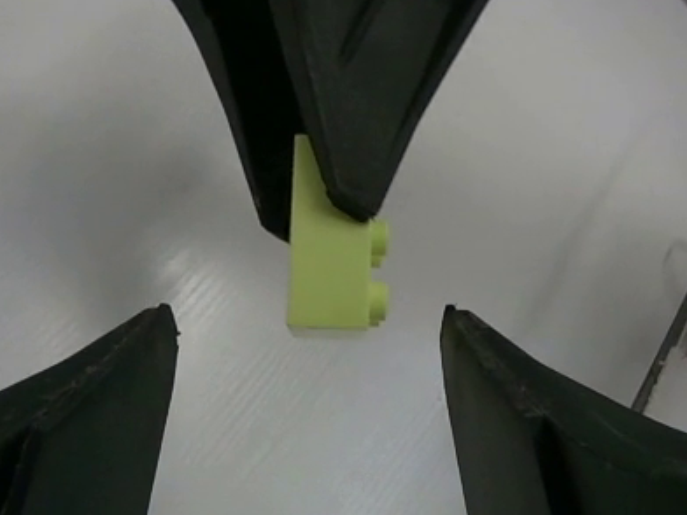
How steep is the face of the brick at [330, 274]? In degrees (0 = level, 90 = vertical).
24 degrees.
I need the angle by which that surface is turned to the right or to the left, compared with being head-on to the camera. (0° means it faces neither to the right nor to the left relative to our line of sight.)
0 degrees.
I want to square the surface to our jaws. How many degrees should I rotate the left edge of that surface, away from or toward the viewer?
Turn it 1 degree away from the viewer.
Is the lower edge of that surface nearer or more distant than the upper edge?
Nearer.
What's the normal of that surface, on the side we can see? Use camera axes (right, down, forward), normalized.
(0.02, -0.18, -0.98)
